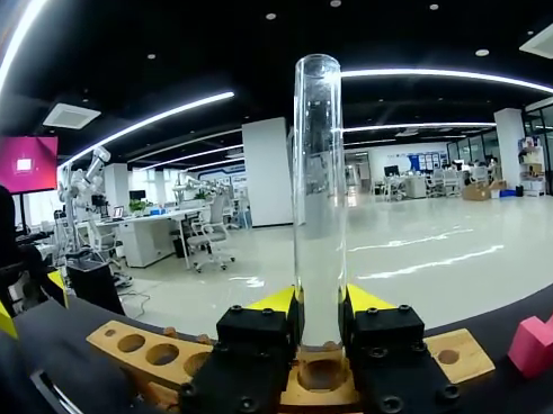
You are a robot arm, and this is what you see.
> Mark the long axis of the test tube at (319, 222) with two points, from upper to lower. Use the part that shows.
(318, 54) and (323, 388)
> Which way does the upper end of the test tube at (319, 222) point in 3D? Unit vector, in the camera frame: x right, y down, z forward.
(-0.01, -1.00, 0.00)
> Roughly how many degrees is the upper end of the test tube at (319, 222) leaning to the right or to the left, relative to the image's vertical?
1 degree left
